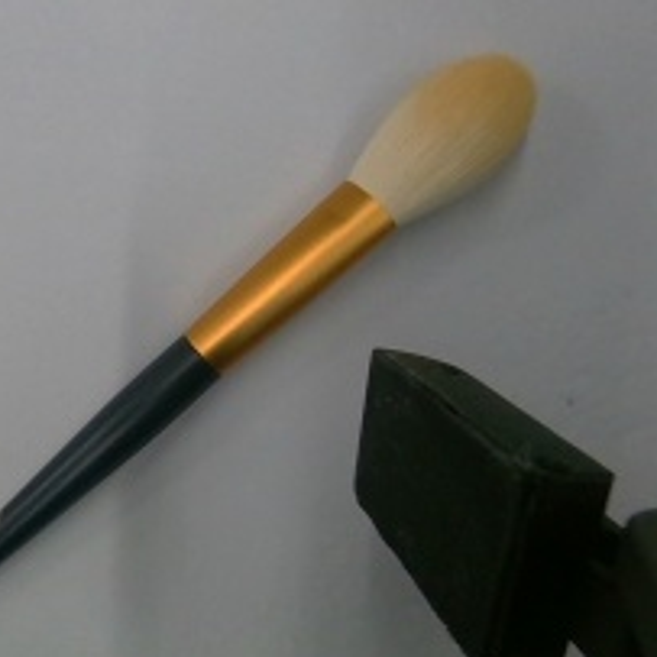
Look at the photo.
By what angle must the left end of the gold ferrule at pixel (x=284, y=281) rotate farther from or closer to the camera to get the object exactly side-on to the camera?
turn it 3 deg farther from the camera

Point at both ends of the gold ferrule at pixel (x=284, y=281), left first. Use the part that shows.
(x=200, y=355) and (x=374, y=200)

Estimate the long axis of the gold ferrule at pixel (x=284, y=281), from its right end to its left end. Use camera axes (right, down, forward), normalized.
x=-0.75, y=0.66, z=-0.06

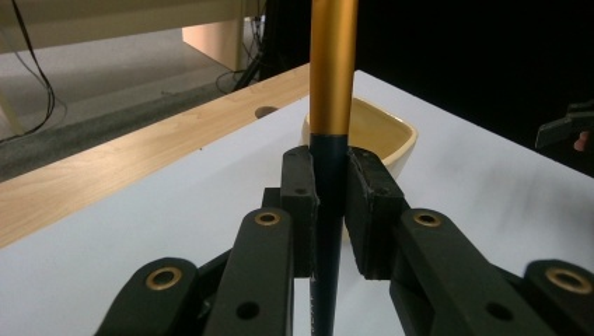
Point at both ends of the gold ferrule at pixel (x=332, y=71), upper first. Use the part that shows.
(x=337, y=0) and (x=328, y=134)

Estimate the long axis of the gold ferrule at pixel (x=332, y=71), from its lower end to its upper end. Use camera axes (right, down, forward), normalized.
x=0.04, y=-0.94, z=-0.35

